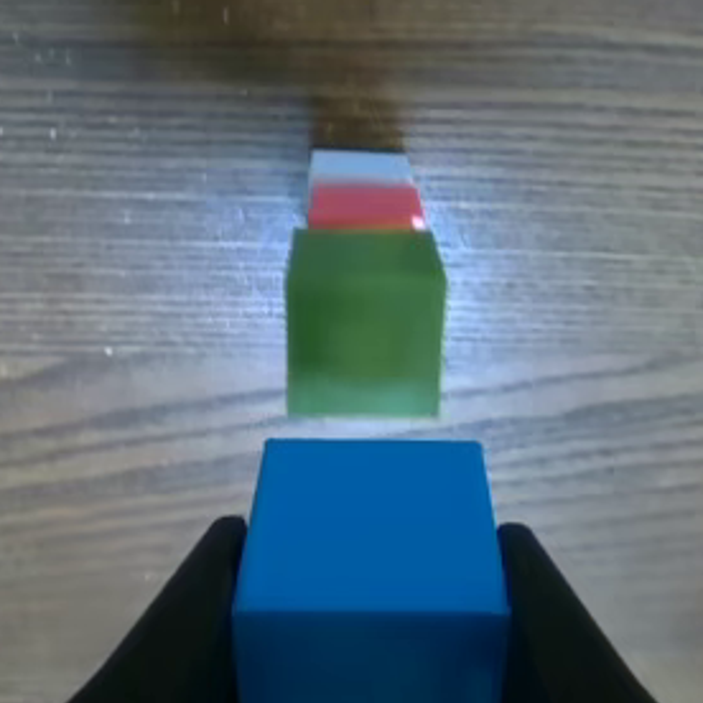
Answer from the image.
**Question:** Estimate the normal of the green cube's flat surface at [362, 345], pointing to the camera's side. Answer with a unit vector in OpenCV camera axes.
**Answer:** x=-0.01, y=0.31, z=-0.95

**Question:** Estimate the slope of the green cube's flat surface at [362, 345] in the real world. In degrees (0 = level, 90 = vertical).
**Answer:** 7°

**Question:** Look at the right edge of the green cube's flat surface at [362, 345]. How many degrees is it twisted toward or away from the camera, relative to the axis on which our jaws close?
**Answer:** 1° away from the camera

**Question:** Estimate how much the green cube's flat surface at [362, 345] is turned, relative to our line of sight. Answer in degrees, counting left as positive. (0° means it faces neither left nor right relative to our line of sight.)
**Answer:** 0

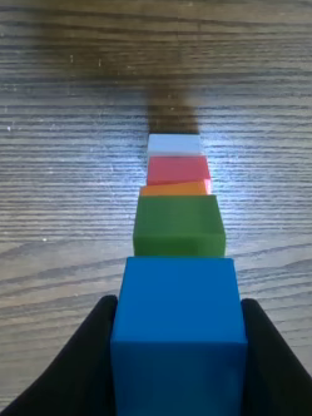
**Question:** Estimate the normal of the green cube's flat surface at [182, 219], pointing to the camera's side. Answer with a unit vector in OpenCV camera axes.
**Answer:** x=-0.03, y=-0.86, z=-0.50

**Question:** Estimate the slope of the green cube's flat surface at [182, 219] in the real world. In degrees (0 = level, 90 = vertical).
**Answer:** 86°

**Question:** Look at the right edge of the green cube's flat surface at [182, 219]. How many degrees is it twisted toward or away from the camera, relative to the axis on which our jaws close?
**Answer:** 1° toward the camera

